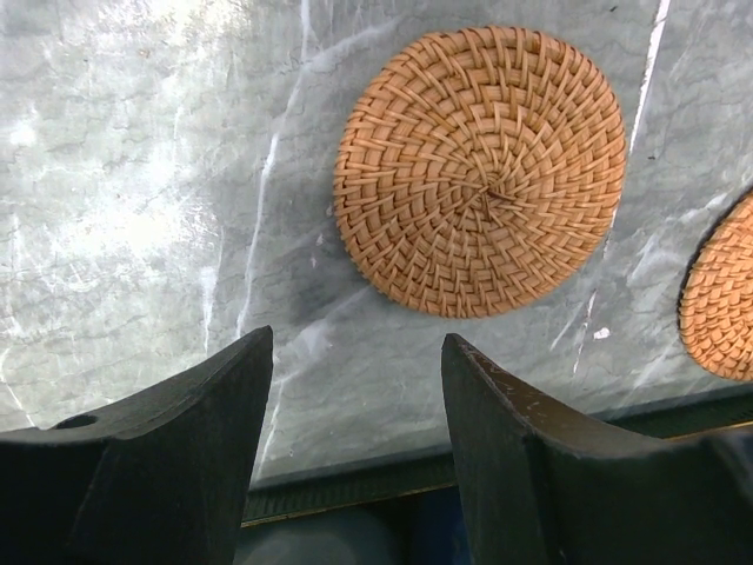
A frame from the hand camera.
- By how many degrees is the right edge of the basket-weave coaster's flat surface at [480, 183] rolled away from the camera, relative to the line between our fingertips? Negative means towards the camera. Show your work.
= Normal (right, down, forward): [0.15, 0.43, -0.89]
Line between the fingertips: [1.00, 0.01, 0.00]
Result: 9
